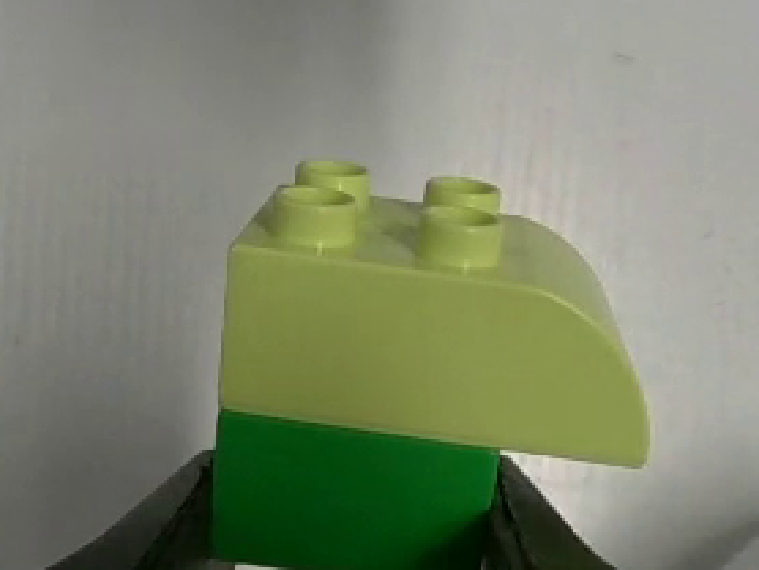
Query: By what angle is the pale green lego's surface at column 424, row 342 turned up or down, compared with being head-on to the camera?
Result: 18 degrees down.
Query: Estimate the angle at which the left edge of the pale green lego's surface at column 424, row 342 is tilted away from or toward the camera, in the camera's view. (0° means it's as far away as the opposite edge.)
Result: 3 degrees away from the camera.
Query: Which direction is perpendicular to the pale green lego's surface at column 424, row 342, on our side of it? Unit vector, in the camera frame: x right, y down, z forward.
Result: (-0.09, 0.26, -0.96)
